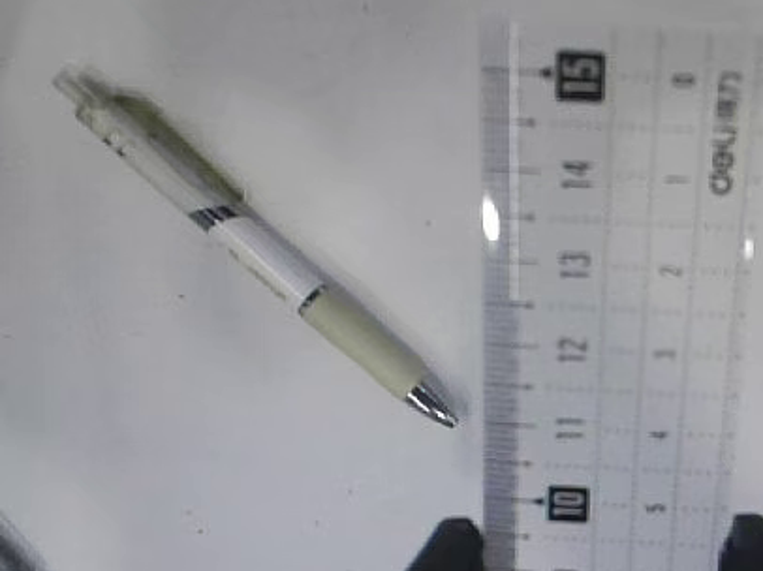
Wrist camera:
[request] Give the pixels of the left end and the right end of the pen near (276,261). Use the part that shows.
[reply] (65,68) and (455,423)
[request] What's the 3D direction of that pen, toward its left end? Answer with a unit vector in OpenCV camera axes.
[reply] x=-0.72, y=-0.67, z=0.18
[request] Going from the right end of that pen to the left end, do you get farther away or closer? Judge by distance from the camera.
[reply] farther away
